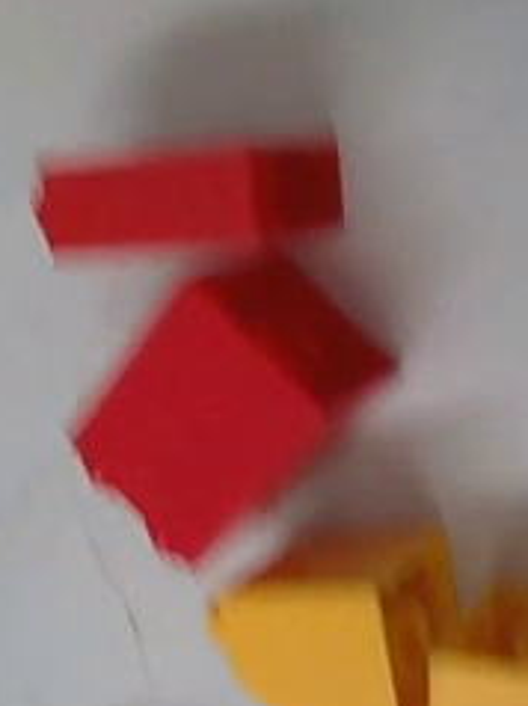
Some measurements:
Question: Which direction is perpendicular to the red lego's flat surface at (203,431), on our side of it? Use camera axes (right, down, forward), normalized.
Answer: (-0.46, 0.18, -0.87)

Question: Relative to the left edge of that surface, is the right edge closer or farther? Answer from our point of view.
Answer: closer

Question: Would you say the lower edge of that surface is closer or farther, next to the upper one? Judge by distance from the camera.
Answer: farther

